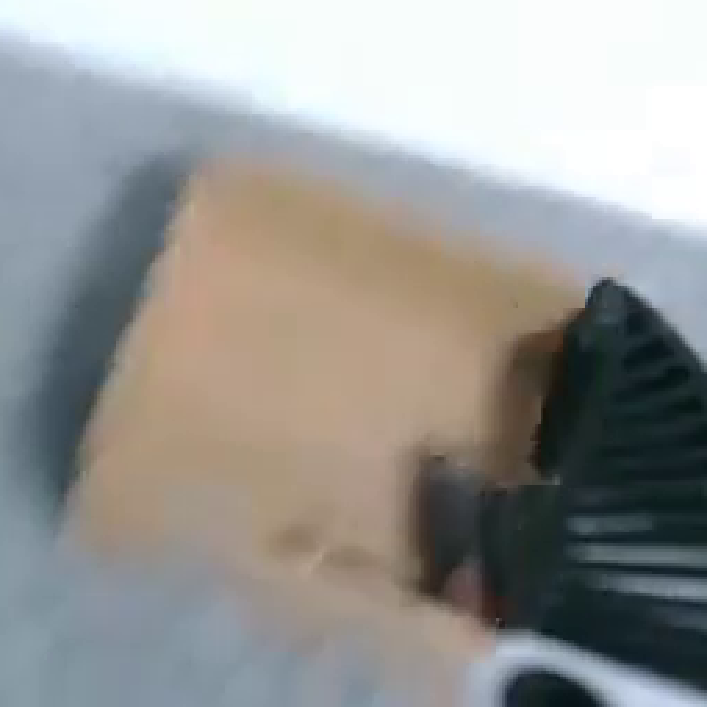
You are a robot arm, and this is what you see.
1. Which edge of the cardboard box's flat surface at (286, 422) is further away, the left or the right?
Right.
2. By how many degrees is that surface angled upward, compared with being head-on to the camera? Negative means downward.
30
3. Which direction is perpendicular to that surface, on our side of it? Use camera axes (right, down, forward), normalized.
x=0.28, y=-0.54, z=-0.80
